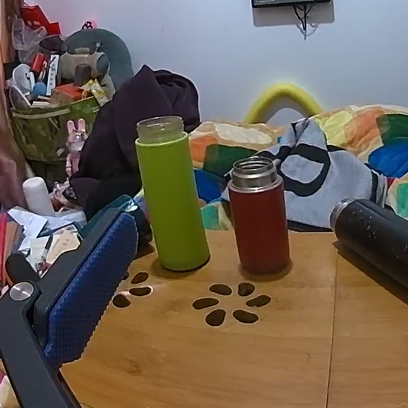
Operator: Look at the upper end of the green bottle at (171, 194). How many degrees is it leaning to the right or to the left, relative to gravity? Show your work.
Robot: Ends: upper (156, 117); lower (189, 270)
Axis, lower to upper (right, down, forward): (-0.17, -0.91, -0.39)
Up: (-0.14, -0.89, -0.42)
Result: 1° left.
